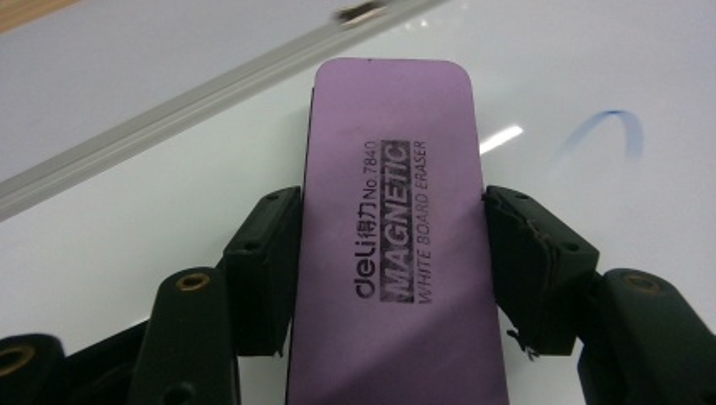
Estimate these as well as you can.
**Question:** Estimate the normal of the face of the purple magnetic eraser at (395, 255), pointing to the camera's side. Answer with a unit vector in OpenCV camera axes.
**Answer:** [0.00, -0.37, -0.93]

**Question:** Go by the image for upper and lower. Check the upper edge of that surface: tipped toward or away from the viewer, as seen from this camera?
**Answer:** away

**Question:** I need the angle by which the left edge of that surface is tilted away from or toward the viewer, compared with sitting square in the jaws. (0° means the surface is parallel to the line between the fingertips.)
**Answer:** 0°

